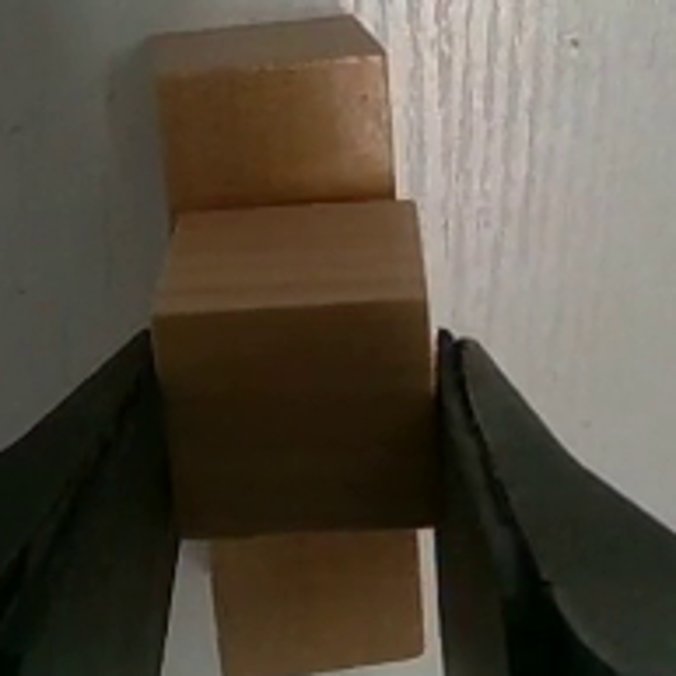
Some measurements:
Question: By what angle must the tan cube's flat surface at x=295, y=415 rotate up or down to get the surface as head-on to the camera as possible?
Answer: Turn it up by 30°.

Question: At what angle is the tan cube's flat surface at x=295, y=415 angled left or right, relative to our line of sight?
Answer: Left by 3°.

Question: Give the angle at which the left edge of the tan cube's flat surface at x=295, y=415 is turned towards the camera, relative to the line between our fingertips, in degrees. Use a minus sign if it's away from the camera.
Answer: 1

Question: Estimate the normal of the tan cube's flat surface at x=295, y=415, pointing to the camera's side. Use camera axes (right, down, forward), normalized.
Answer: x=-0.01, y=0.45, z=-0.89

